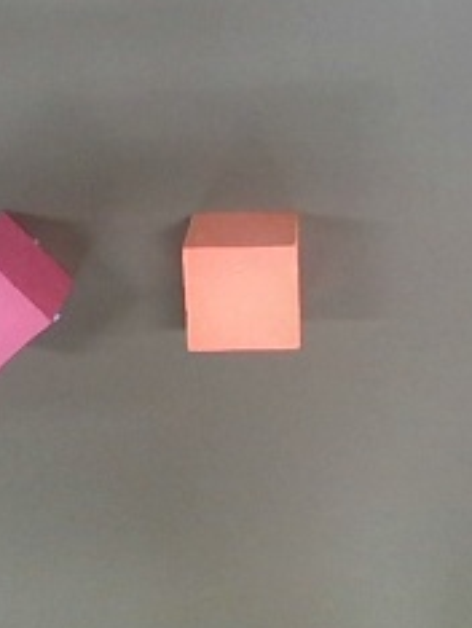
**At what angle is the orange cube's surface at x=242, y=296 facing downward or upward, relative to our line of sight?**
Down by 23 degrees.

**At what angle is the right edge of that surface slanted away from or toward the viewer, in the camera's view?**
Toward by 4 degrees.

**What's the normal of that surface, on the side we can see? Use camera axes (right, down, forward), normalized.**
[-0.07, 0.40, -0.91]

